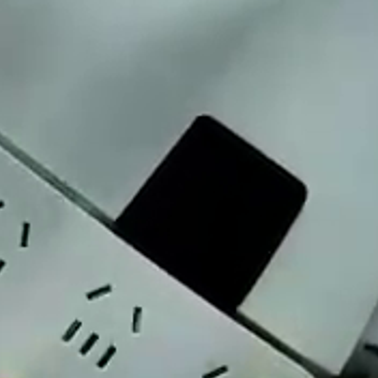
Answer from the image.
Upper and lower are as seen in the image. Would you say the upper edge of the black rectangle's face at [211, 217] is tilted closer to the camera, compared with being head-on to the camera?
no
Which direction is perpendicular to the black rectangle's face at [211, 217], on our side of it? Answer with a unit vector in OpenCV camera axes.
x=0.17, y=-0.30, z=-0.94
